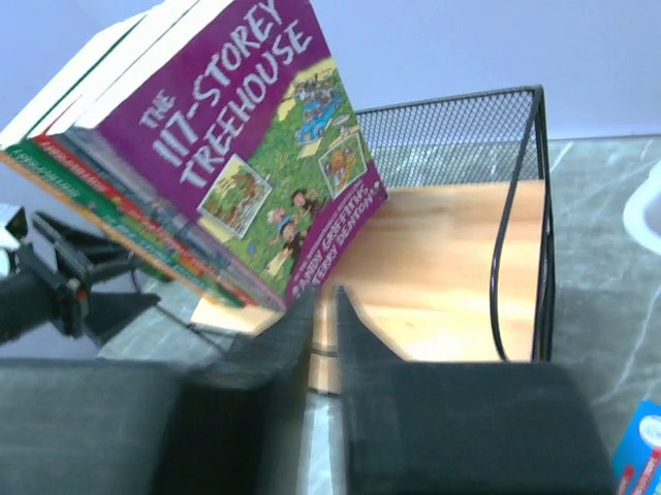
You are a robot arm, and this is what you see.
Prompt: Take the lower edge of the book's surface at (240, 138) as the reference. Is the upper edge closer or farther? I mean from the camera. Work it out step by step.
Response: Normal (right, down, forward): x=0.69, y=0.36, z=-0.63
Result: closer

